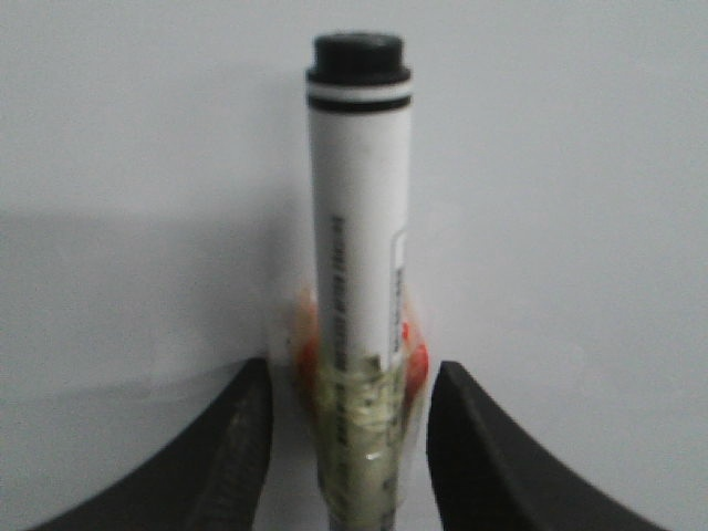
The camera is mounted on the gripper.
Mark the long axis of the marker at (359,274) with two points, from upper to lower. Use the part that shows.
(360,33) and (358,530)
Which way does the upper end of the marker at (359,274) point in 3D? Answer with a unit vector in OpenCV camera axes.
(0.00, -0.90, -0.44)
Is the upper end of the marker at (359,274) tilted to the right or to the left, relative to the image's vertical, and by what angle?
0°.
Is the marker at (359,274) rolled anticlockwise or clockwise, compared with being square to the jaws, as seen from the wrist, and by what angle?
Anticlockwise by 2°.
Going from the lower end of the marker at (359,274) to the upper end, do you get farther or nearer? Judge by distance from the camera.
Nearer.
